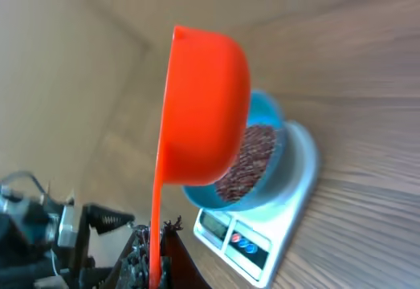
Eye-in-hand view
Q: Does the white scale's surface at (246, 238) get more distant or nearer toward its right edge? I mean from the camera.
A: nearer
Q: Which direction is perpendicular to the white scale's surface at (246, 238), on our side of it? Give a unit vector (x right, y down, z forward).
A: [-0.71, -0.29, -0.64]
